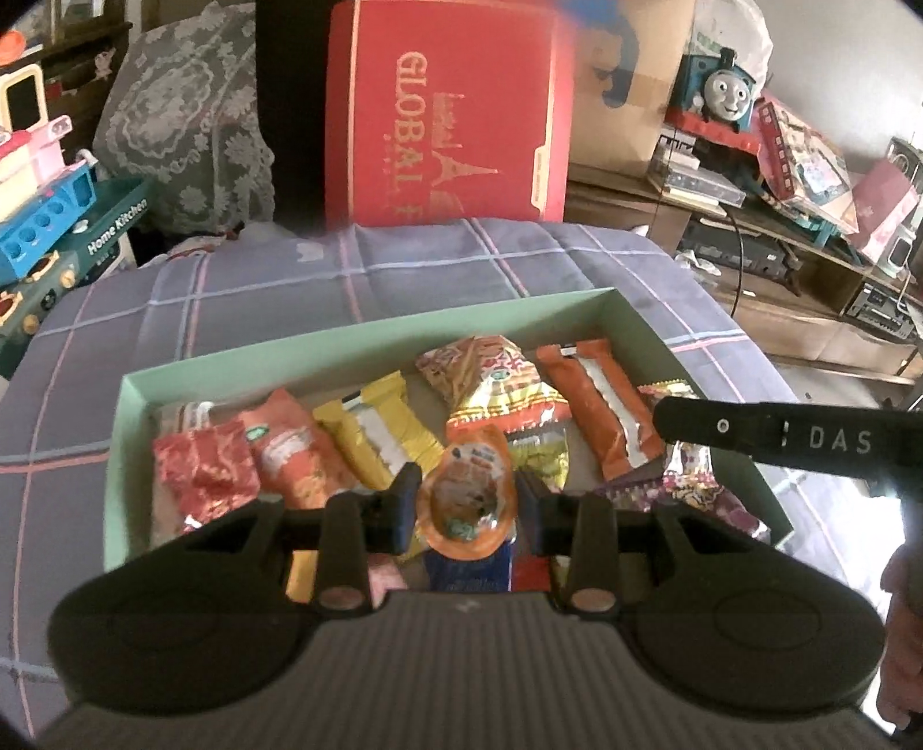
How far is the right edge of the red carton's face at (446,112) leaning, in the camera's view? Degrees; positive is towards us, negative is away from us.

-8

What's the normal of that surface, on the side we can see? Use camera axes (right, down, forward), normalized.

x=0.17, y=0.50, z=-0.85

